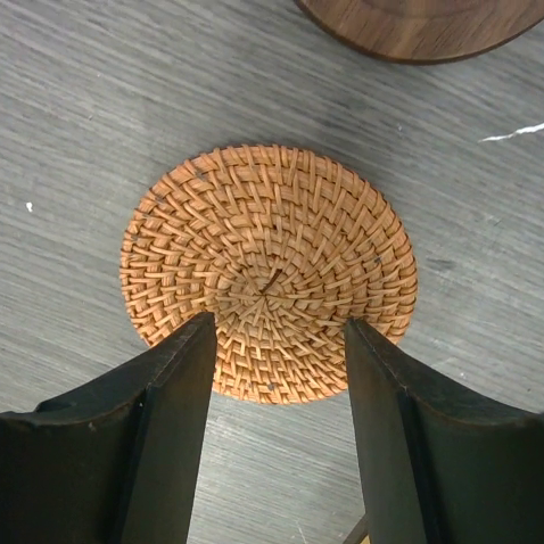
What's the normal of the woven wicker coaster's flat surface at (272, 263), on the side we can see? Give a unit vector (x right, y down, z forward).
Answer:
(-0.11, 0.39, -0.91)
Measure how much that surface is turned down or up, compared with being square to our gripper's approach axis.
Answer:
27 degrees up
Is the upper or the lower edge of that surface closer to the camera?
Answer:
Upper
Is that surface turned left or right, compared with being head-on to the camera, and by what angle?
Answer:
7 degrees left
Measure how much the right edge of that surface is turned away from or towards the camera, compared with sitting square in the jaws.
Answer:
5 degrees towards
